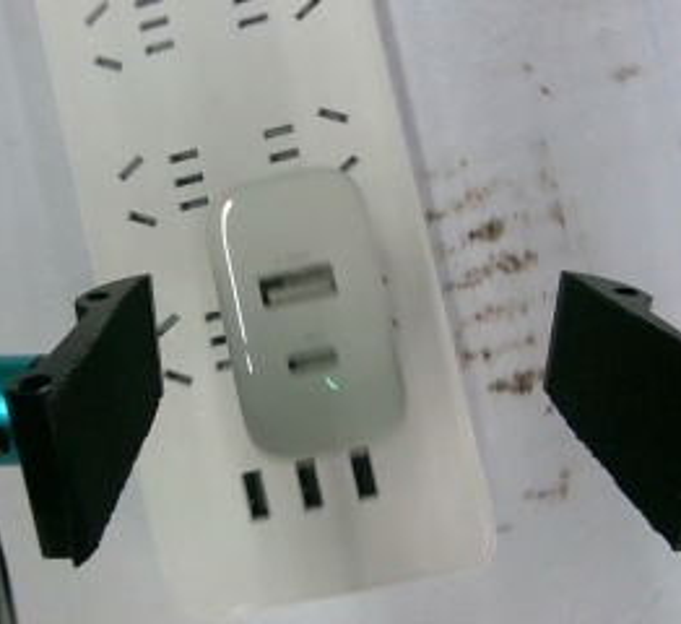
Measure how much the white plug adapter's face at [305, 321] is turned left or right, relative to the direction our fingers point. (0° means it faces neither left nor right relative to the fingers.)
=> 6 degrees left
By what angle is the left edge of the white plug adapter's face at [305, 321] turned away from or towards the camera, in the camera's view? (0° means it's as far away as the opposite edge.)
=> 5 degrees away
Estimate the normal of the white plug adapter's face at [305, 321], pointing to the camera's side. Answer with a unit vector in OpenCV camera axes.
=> (-0.02, 0.00, -1.00)
